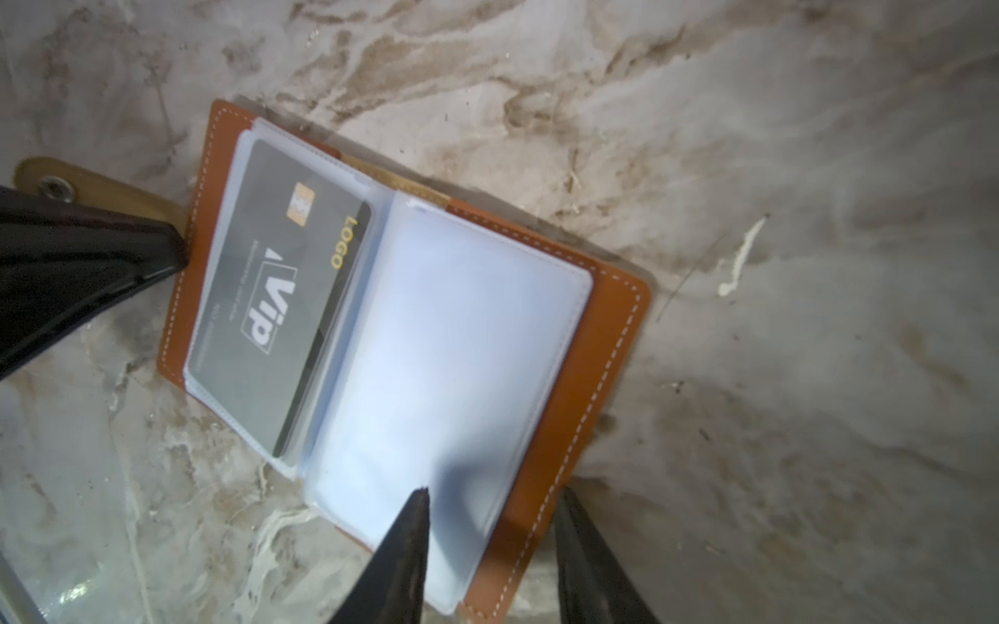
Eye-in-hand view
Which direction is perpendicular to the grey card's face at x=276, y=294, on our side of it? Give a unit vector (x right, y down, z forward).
[-0.34, 0.03, -0.94]
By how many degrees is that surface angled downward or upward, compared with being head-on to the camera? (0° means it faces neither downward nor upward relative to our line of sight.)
0°
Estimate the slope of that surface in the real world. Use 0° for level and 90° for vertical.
3°
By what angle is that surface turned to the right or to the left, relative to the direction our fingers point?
left by 24°
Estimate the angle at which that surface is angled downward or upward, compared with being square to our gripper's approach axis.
up by 25°
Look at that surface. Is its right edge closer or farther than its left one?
closer
